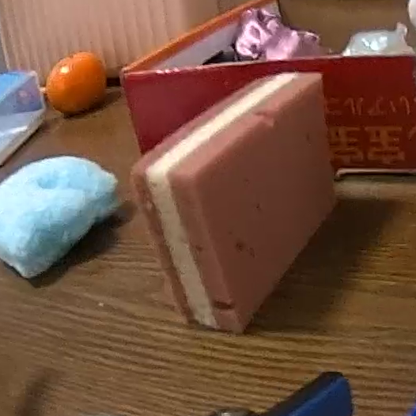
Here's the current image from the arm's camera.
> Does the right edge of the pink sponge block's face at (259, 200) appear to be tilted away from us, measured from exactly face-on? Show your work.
Normal (right, down, forward): (0.77, 0.08, -0.63)
Result: yes
